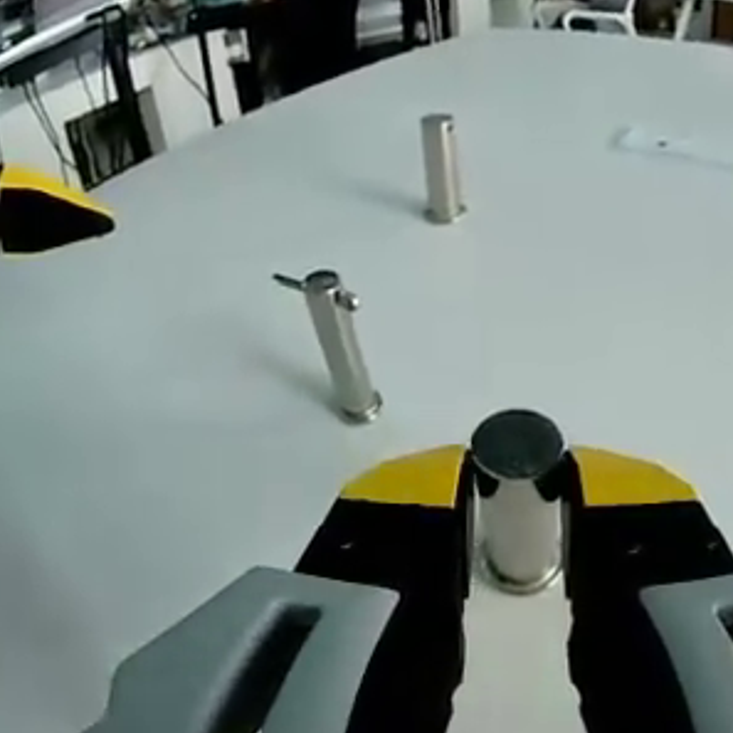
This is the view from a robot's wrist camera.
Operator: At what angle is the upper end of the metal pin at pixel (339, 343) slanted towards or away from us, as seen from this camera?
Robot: 41 degrees towards
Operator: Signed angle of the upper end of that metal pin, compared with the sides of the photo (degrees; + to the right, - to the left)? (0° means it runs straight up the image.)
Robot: -15
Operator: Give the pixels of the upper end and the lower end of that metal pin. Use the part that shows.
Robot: (320, 264) and (361, 421)
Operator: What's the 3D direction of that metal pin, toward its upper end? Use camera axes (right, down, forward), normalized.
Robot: [-0.16, -0.71, -0.68]
